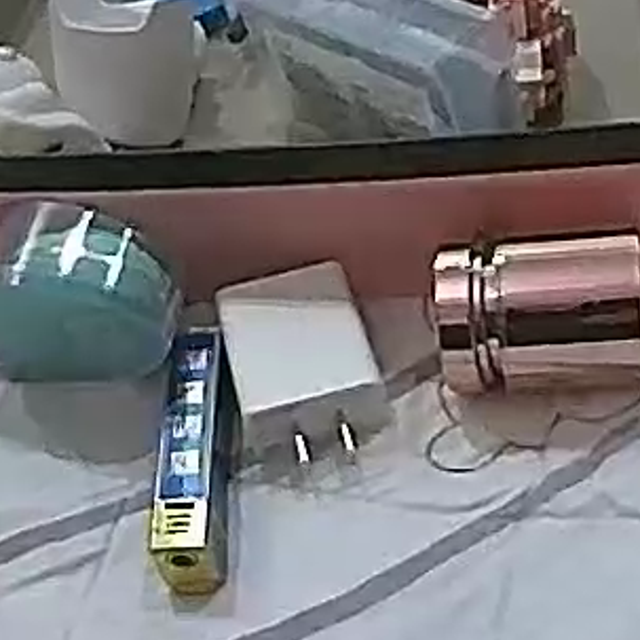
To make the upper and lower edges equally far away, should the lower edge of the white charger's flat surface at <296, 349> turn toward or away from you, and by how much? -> turn it away from me by 40°
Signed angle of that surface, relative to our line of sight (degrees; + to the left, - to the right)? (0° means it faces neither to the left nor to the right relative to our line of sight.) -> 12
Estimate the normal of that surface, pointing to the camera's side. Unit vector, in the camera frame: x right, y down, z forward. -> [-0.15, -0.65, -0.74]
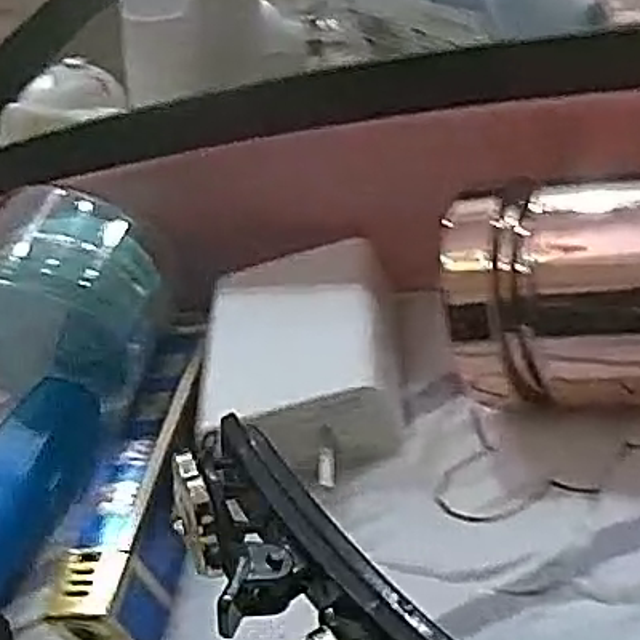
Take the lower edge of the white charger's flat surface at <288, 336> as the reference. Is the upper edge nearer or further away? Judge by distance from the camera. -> further away
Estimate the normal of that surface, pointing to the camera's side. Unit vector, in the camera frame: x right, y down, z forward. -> [-0.34, -0.72, -0.61]
